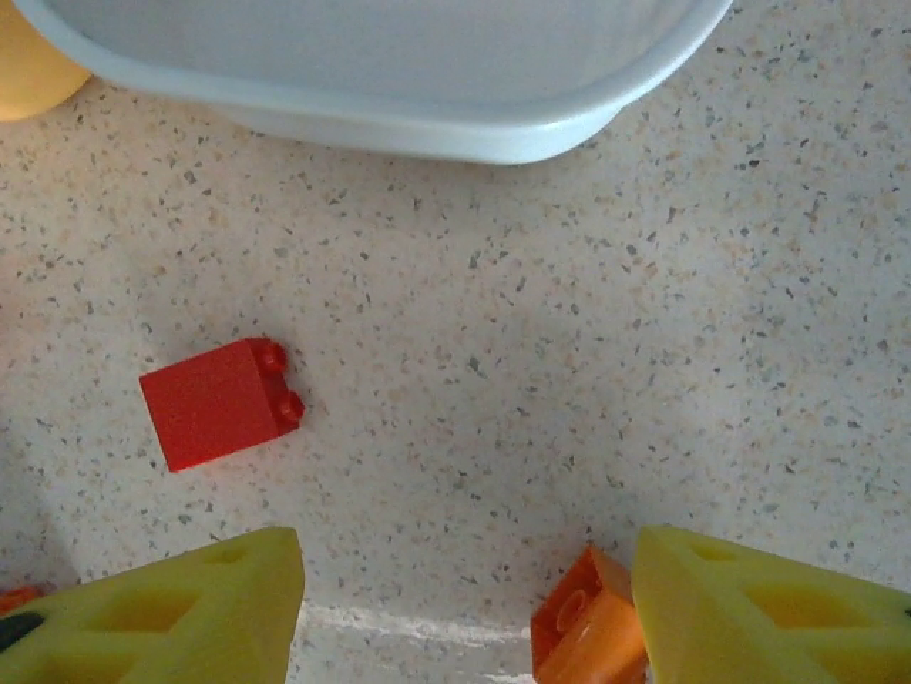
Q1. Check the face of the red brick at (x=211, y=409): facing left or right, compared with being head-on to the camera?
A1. left

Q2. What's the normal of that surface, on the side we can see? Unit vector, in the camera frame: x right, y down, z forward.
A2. x=-0.10, y=0.02, z=-1.00

